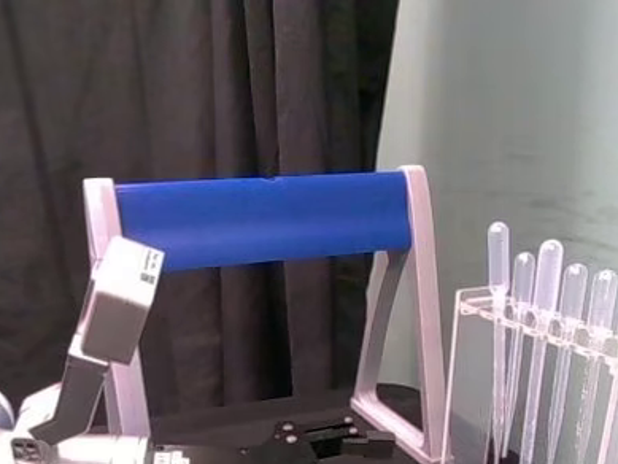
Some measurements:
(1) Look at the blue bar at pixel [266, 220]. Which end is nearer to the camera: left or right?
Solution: Left.
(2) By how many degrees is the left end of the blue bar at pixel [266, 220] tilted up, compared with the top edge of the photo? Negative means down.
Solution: -2
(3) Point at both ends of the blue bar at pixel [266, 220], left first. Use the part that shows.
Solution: [120, 227] and [411, 215]
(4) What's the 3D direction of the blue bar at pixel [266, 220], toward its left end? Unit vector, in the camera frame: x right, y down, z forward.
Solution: x=-0.90, y=0.04, z=-0.44
